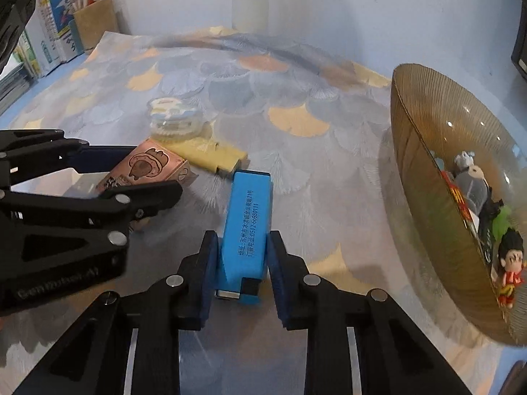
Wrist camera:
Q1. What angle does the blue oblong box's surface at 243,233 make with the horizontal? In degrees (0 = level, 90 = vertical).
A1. 4°.

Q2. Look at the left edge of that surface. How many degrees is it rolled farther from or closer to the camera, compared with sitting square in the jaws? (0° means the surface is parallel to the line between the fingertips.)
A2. Closer to the camera by 3°.

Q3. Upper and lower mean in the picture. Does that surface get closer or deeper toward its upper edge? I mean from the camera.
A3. Deeper.

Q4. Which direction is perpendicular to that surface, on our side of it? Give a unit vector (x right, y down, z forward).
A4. [0.15, -0.54, -0.83]

